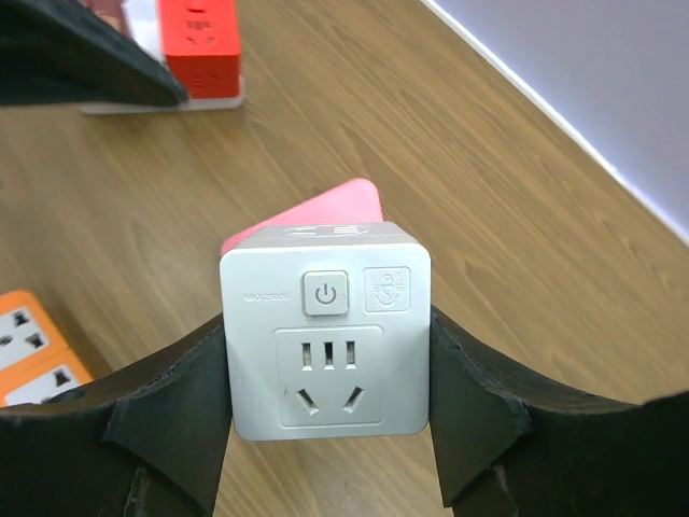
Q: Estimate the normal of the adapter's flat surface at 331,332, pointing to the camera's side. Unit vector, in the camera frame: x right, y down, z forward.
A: (0.02, 0.14, -0.99)
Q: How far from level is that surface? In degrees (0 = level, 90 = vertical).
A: 36 degrees
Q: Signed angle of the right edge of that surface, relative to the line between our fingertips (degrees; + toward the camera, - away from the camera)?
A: -2
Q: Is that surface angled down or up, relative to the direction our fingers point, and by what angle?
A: 42 degrees up
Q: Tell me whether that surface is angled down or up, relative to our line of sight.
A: down
